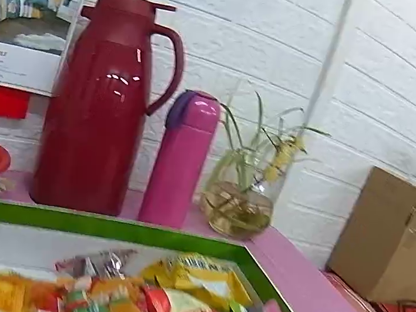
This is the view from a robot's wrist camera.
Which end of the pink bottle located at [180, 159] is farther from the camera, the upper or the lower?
lower
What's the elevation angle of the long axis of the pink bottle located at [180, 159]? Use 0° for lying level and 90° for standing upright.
89 deg
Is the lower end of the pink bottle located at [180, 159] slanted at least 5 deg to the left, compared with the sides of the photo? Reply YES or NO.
YES
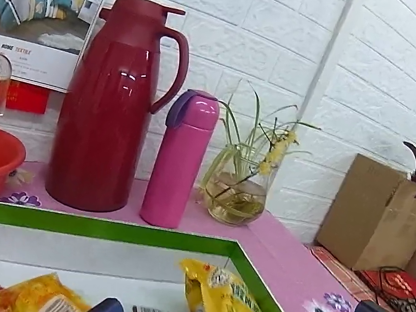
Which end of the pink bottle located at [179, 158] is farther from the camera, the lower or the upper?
lower
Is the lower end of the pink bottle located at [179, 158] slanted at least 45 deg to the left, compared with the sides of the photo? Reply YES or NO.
NO
